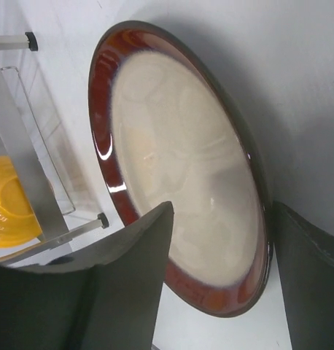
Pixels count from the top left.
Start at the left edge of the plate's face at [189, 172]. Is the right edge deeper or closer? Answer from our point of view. closer
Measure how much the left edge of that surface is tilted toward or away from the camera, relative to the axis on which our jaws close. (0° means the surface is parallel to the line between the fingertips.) 45 deg away from the camera
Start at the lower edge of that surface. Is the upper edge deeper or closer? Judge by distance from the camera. closer
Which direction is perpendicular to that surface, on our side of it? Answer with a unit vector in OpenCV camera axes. [-0.82, 0.32, -0.48]
